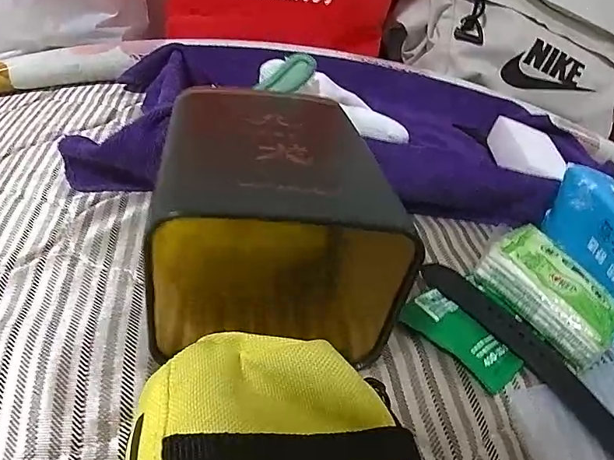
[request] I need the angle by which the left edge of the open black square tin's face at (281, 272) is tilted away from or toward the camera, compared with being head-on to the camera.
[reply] 8 deg toward
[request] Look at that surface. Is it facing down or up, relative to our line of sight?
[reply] down
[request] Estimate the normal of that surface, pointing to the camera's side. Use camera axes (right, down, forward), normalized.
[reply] [0.14, 0.56, -0.82]
